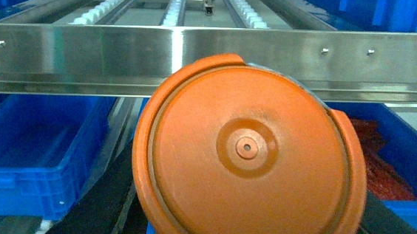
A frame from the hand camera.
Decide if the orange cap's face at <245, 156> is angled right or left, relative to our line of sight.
Right
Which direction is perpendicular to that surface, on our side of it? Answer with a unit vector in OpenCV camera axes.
[0.10, -0.03, -0.99]
